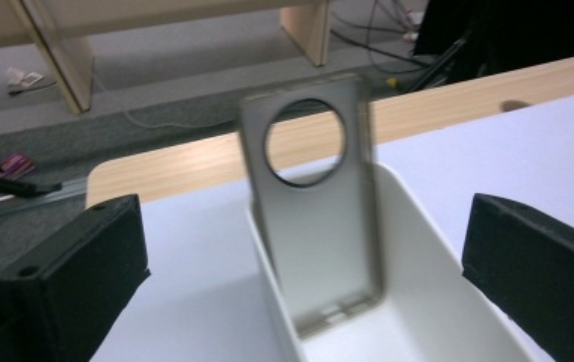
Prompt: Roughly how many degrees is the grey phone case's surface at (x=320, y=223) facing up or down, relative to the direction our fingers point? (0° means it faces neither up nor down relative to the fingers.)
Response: up by 1°

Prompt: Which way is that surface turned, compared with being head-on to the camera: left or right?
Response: right

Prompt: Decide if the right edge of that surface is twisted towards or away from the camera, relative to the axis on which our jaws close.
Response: away from the camera

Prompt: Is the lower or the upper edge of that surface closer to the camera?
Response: the upper edge

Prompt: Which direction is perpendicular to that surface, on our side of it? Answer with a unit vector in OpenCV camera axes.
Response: x=0.38, y=0.27, z=-0.88

